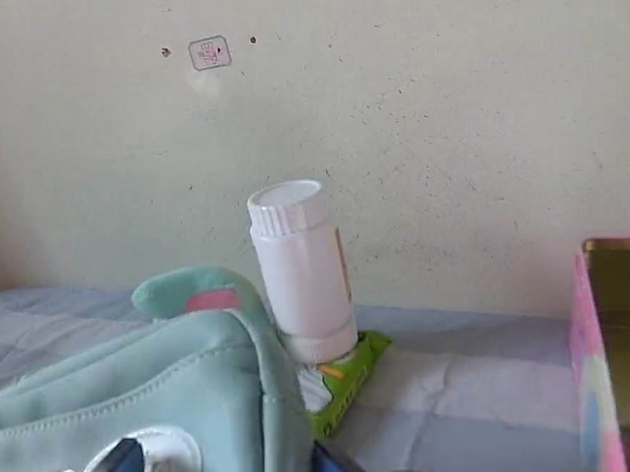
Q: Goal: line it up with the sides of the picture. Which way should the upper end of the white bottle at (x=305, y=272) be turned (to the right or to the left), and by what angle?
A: turn it to the right by 13 deg
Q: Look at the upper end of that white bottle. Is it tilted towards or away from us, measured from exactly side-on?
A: towards us
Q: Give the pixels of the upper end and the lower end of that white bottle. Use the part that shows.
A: (x=283, y=182) and (x=324, y=362)
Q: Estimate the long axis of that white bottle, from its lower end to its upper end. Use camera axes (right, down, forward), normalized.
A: x=-0.21, y=-0.94, z=-0.27
